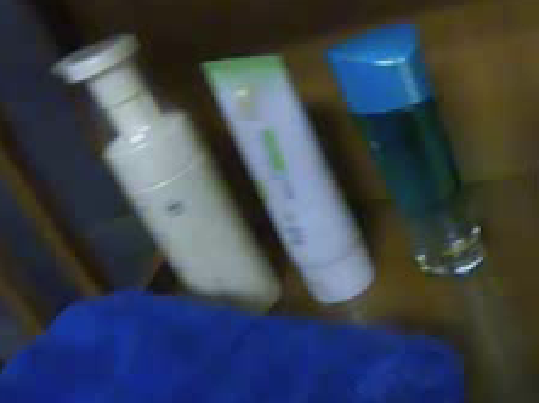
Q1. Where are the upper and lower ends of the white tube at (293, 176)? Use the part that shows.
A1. (237, 52) and (352, 300)

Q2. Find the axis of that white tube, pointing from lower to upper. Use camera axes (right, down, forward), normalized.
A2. x=-0.39, y=-0.85, z=-0.36

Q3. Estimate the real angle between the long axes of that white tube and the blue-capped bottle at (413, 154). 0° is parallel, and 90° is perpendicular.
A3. 8°.

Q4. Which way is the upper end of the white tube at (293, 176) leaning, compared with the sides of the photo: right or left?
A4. Left.

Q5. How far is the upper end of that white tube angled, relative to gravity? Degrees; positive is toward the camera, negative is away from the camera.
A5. -4

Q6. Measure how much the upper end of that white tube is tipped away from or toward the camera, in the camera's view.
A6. Toward the camera by 20°.

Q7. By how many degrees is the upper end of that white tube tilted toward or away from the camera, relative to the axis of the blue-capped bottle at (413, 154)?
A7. Away from the camera by 7°.

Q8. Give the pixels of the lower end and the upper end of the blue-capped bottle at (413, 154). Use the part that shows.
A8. (460, 278) and (366, 31)

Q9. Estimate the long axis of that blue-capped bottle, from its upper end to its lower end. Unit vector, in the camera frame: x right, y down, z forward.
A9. x=0.40, y=0.79, z=0.47

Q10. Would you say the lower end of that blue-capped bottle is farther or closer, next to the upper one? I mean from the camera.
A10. Farther.

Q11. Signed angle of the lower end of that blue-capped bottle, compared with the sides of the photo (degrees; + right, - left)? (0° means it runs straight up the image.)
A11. 21

